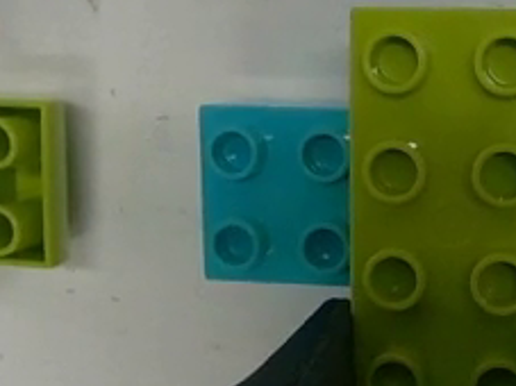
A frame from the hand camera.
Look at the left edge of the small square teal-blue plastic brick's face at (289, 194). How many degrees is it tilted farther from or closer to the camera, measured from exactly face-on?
farther by 21°
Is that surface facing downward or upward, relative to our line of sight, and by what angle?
down by 8°
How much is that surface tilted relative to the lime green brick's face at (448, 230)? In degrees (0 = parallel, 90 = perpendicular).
4°
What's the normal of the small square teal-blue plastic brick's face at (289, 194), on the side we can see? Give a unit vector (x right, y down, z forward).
(-0.38, 0.13, -0.92)
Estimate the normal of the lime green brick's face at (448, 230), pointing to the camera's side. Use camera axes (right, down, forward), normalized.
(-0.31, 0.15, -0.94)
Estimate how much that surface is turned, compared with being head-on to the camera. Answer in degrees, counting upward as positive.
-11
